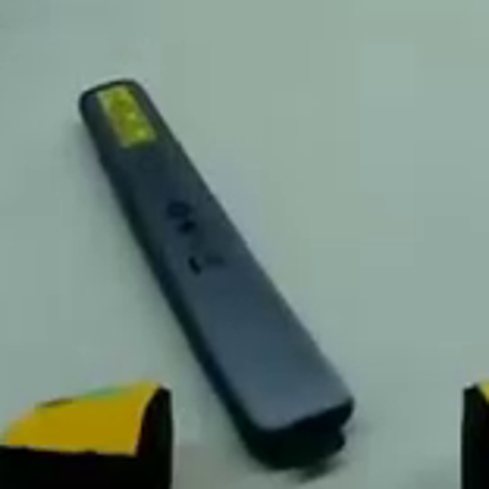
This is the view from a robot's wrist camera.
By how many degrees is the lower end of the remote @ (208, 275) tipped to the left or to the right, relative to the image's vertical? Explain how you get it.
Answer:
Ends: lower (326, 458); upper (101, 84)
Result: 31° to the right
